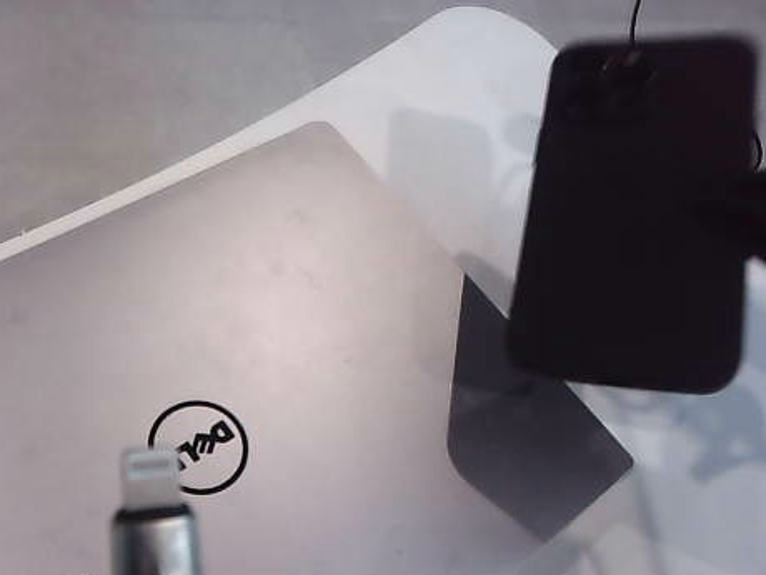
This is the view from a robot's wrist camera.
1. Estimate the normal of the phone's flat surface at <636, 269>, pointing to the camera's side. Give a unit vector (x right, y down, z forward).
x=0.30, y=-0.48, z=-0.83
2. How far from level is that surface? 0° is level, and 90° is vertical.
6°
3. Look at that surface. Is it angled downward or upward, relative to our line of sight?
Up
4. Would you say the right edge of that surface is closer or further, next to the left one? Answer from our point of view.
Further
